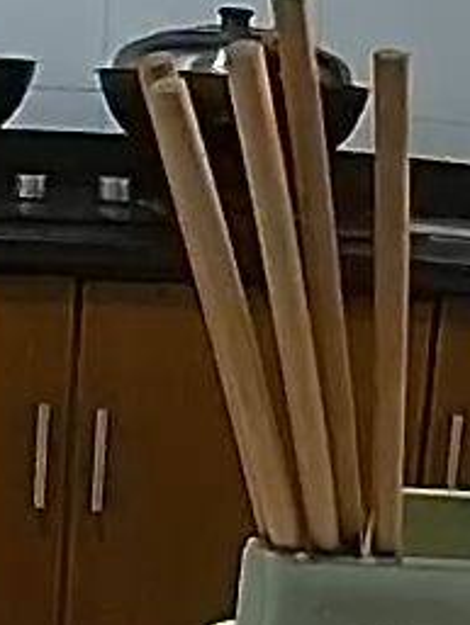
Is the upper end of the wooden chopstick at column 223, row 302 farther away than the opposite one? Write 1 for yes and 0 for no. 0
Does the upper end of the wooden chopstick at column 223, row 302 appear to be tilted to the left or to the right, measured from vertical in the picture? to the left
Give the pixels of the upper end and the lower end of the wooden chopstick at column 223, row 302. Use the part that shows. column 153, row 55 and column 286, row 551
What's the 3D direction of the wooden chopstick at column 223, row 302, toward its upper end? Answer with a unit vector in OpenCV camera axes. [-0.21, -0.82, -0.53]
